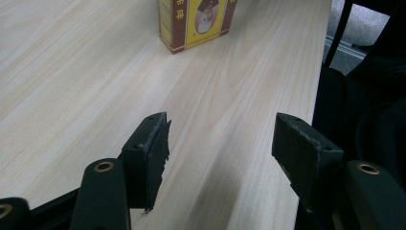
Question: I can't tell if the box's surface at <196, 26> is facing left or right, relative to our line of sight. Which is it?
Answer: right

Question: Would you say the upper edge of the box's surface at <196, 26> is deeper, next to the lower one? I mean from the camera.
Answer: no

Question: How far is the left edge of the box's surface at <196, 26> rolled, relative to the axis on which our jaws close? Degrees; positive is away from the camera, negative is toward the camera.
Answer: -34

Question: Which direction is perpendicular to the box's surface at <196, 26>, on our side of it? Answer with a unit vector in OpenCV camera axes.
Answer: x=0.56, y=0.74, z=-0.38

